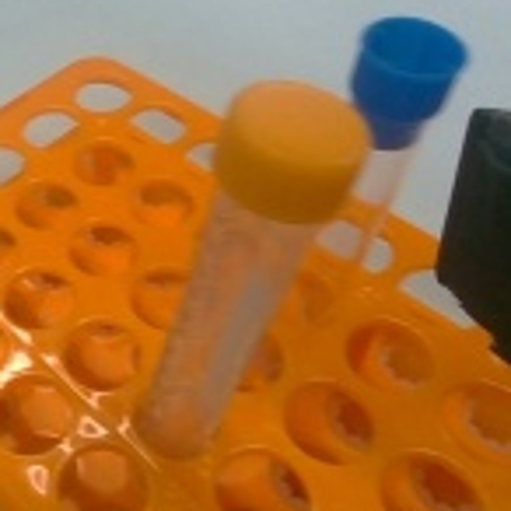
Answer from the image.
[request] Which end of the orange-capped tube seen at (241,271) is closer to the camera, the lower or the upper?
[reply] Upper
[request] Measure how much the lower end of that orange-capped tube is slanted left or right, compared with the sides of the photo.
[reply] Left by 23°
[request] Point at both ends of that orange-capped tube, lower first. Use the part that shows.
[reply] (164,455) and (317,89)
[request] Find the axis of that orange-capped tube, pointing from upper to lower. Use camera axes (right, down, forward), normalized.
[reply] [-0.28, 0.65, 0.71]
